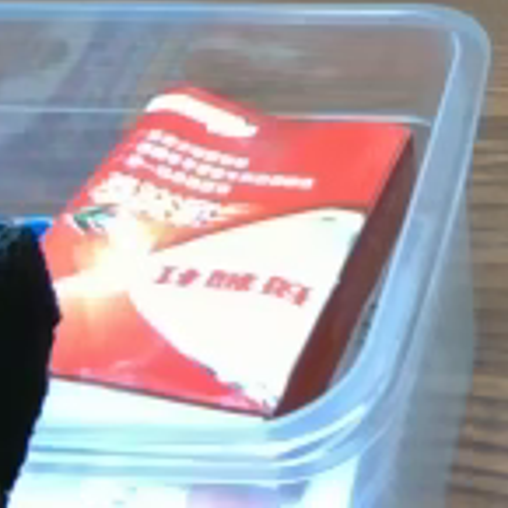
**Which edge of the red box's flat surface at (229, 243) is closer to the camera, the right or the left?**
the right edge

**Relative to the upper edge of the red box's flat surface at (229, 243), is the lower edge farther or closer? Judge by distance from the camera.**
closer

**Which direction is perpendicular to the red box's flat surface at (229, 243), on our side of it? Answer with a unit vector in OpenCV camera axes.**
(-0.13, -0.72, -0.68)

